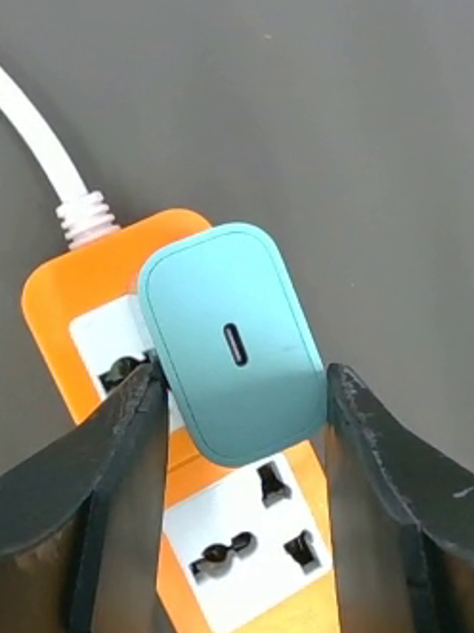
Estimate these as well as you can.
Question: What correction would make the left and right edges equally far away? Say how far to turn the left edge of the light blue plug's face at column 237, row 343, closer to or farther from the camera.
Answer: turn it 8 degrees farther from the camera

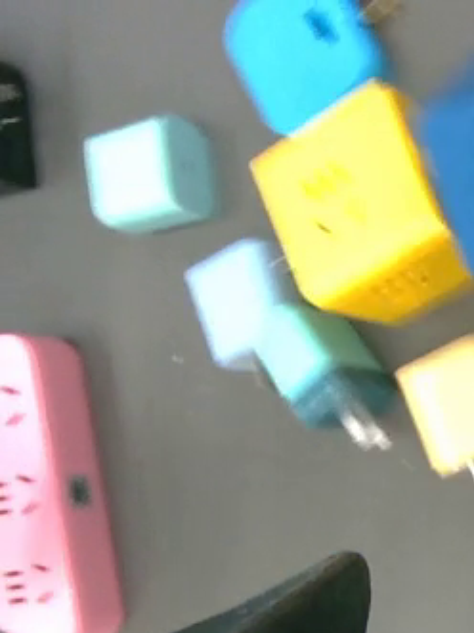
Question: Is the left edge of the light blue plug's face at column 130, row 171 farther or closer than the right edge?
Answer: farther

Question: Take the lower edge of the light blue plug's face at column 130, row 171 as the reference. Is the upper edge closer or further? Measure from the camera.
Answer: further

